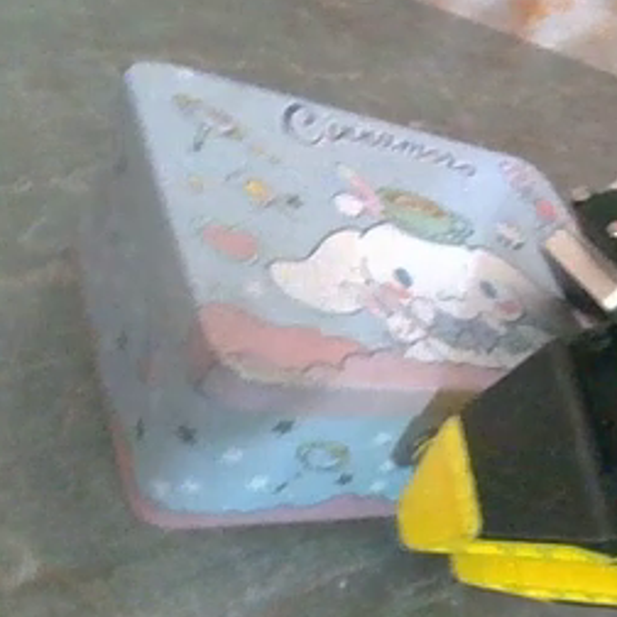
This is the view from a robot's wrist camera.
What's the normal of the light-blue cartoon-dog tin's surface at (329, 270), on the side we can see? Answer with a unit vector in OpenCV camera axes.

(0.42, -0.66, -0.63)

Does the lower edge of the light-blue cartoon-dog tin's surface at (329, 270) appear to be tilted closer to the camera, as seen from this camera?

Yep.

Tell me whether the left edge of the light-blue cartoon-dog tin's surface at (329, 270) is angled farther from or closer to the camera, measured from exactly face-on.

Closer to the camera.

